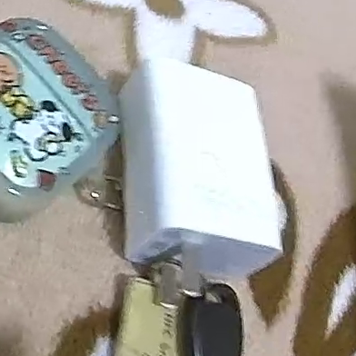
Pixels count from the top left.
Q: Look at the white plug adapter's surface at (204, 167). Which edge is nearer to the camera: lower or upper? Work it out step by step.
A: Normal (right, down, forward): x=0.53, y=-0.42, z=-0.74
Result: the lower edge
